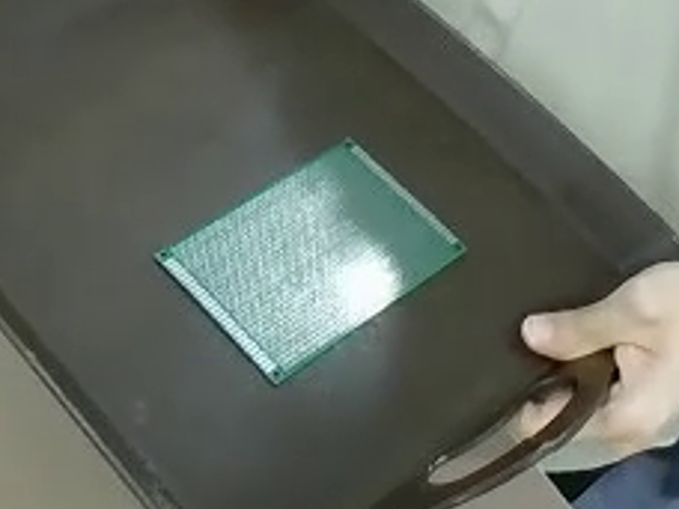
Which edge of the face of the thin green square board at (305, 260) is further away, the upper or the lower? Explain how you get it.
Normal (right, down, forward): x=0.19, y=-0.59, z=-0.78
Result: upper
